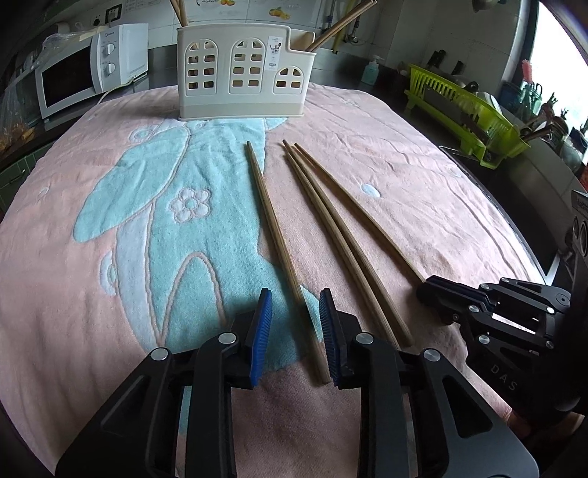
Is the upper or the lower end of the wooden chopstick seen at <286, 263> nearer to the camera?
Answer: Lower
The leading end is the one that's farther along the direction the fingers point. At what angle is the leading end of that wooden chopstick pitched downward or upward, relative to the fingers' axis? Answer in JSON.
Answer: {"direction": "up", "degrees": 39}
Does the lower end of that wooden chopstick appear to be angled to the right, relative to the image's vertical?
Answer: Yes
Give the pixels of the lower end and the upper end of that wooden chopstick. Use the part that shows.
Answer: <328, 382> and <247, 141>
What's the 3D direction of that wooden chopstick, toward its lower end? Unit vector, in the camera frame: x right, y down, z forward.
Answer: (0.30, 0.78, -0.55)
